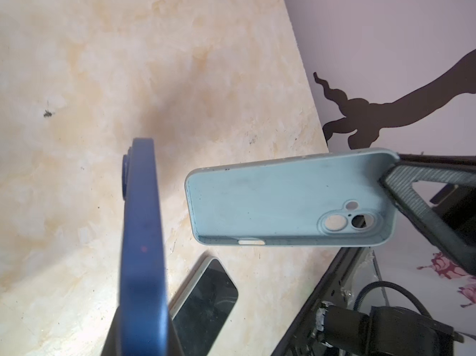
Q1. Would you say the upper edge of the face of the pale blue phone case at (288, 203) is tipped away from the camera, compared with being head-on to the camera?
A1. no

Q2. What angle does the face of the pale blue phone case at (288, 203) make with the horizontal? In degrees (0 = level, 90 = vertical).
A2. 60 degrees

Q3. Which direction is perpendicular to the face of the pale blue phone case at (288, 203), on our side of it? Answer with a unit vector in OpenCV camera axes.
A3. x=0.03, y=0.45, z=-0.89

